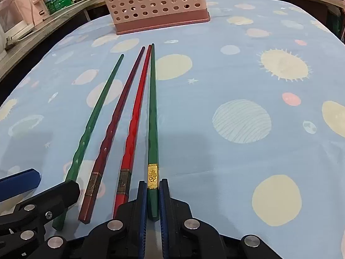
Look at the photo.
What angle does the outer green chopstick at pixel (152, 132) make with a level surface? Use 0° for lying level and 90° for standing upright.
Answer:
1 deg.
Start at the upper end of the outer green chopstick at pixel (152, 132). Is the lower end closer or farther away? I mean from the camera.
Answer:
Closer.
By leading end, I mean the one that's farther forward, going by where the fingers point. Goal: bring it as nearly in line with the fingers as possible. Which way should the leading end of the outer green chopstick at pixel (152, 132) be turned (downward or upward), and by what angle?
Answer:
Turn it downward by 36 deg.
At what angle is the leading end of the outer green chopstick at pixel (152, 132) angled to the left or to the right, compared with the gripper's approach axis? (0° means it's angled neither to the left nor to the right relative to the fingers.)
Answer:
0 deg.
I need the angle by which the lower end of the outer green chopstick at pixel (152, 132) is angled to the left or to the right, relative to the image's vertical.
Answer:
0 deg.
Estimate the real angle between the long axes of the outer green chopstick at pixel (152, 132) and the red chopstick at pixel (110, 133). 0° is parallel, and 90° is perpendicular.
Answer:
9 deg.
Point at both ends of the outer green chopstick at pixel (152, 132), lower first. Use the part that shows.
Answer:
(153, 221) and (153, 43)
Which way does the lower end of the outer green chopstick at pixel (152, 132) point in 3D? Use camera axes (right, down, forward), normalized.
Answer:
x=0.06, y=0.74, z=-0.66
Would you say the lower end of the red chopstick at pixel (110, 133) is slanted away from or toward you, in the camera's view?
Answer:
Toward me.
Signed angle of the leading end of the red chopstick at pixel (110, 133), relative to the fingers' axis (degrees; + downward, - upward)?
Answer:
-39
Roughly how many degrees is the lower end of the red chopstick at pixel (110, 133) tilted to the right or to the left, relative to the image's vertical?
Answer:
To the left by 19 deg.
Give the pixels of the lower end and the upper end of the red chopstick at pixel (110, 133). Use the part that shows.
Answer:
(83, 223) and (144, 46)
